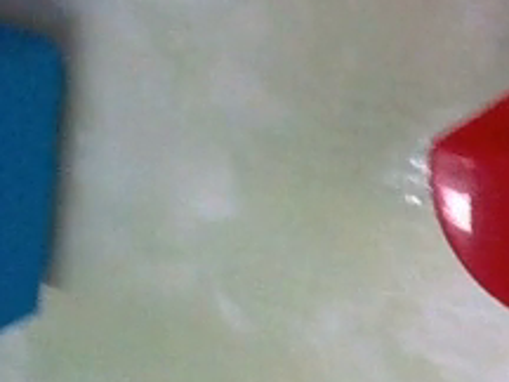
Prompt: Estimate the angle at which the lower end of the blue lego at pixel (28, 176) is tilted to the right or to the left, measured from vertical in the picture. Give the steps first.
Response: Ends: lower (20, 325); upper (36, 30)
Result: 3° left

